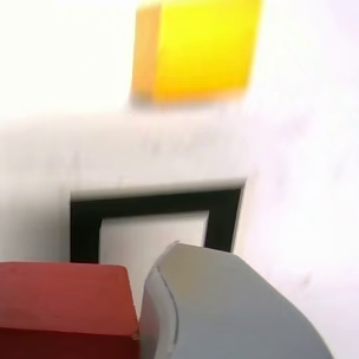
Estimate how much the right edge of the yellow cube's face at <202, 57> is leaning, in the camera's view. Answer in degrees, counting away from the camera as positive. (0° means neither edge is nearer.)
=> 21
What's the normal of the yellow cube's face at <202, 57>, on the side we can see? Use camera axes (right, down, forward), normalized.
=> (0.32, 0.28, -0.91)
